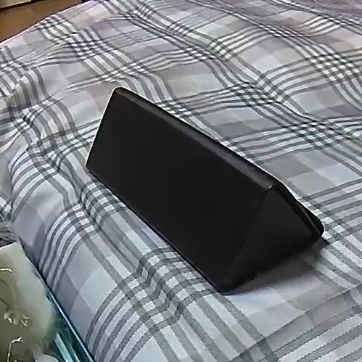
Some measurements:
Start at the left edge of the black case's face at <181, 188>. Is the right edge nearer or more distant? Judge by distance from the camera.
Nearer.
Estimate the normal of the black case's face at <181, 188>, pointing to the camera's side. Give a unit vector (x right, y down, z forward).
(-0.75, -0.12, -0.65)
